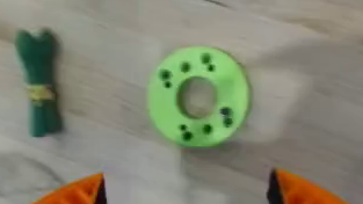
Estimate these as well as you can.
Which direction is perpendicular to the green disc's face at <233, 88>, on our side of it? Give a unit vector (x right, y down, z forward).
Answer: x=-0.19, y=0.02, z=-0.98
